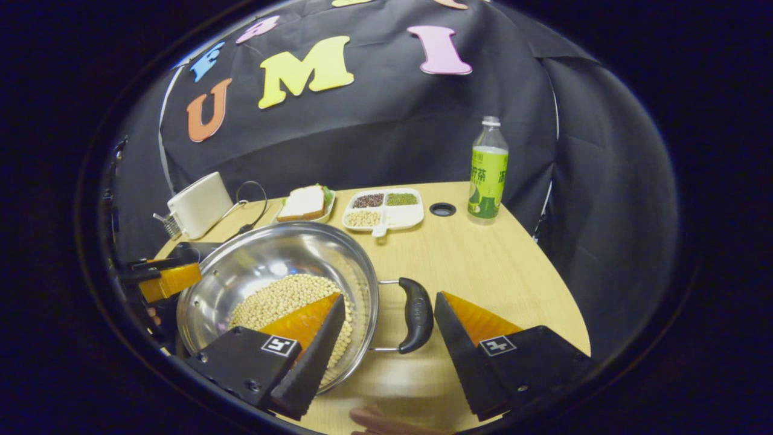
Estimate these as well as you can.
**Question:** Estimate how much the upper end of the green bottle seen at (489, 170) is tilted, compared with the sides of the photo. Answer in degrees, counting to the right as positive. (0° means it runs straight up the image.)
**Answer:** 6

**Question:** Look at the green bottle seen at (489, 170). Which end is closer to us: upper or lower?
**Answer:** Upper

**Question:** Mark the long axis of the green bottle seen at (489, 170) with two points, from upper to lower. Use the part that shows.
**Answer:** (491, 116) and (479, 223)

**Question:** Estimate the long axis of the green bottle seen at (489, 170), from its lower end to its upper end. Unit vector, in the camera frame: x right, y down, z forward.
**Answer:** [-0.02, -0.90, -0.43]

